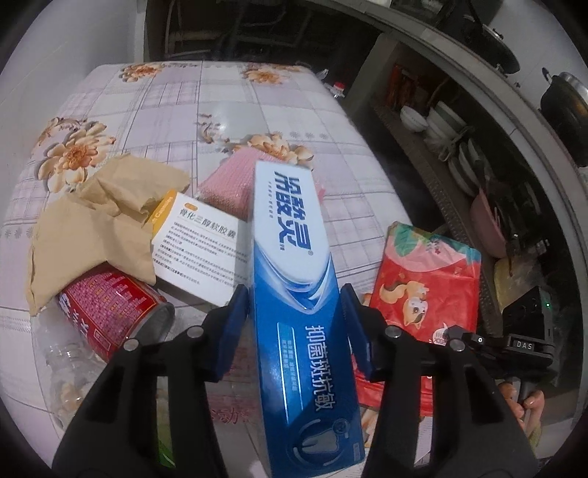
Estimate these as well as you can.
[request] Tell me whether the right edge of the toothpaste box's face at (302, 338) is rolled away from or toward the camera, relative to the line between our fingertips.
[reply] away
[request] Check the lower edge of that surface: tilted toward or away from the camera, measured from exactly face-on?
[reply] toward
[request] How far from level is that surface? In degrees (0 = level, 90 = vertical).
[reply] 11°
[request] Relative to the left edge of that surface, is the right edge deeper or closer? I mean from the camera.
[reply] deeper
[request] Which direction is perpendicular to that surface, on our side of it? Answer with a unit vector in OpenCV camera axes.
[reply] x=0.21, y=-0.62, z=-0.76
